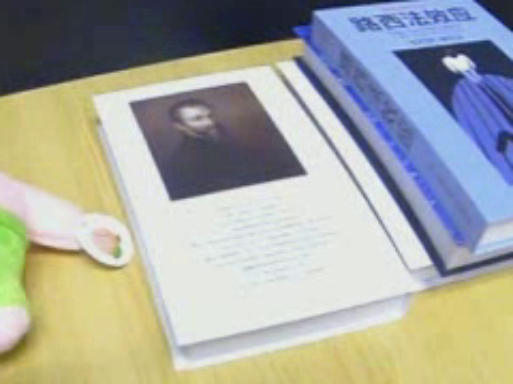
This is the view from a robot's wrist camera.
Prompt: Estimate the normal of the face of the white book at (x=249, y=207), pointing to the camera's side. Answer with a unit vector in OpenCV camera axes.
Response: [0.06, -0.69, -0.72]

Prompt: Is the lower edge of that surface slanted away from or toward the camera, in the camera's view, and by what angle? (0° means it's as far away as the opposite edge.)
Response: 42° toward the camera

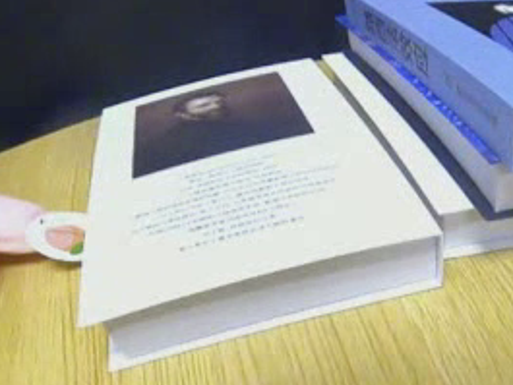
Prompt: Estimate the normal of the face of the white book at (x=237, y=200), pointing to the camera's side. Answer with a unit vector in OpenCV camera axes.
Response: [-0.22, -0.81, -0.55]

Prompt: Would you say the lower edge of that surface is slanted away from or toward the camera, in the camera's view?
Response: toward the camera

